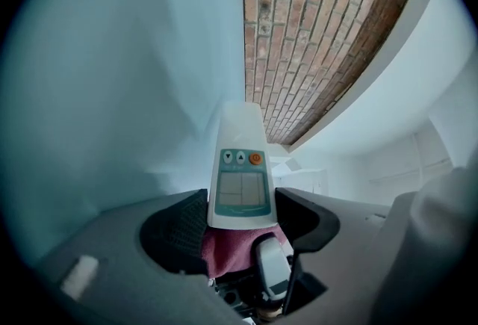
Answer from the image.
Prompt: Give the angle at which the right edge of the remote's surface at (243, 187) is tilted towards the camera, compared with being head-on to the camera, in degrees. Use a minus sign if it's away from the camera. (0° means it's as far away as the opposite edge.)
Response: -4

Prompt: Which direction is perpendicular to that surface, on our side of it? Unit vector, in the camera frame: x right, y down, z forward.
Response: (0.03, -0.28, -0.96)

